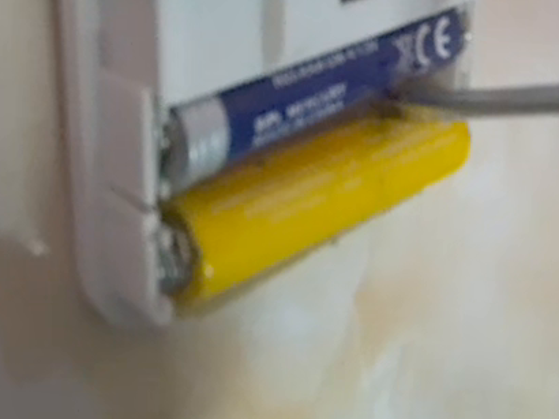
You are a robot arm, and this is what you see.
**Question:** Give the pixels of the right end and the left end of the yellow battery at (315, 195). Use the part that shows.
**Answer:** (467, 125) and (160, 266)

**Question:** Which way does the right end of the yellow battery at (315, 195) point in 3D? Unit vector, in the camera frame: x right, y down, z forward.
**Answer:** [0.75, -0.31, 0.58]

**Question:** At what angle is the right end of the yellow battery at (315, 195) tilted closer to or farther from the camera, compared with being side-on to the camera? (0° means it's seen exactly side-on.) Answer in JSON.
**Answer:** {"direction": "farther", "degrees": 39}

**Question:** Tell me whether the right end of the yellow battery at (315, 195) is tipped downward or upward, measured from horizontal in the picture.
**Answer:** up

